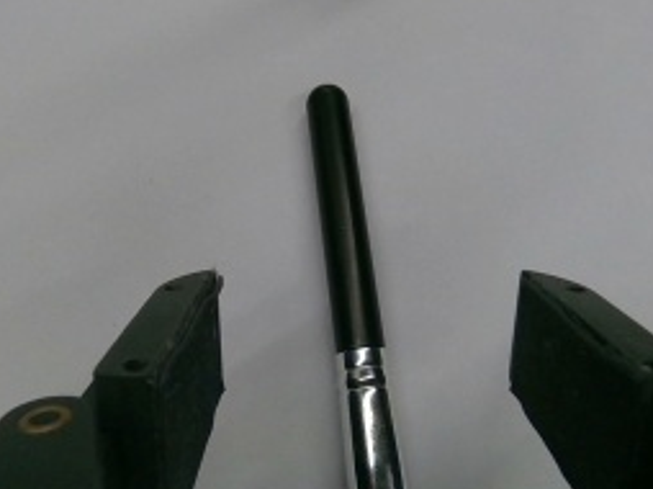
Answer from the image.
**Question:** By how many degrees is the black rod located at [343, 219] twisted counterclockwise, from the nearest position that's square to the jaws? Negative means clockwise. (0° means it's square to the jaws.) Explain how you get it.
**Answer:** Ends: upper [323, 85]; lower [361, 348]
Axis, lower to upper (right, down, forward): (-0.13, -0.93, 0.34)
Fingers: (-0.03, -0.24, 0.97)
Result: 8

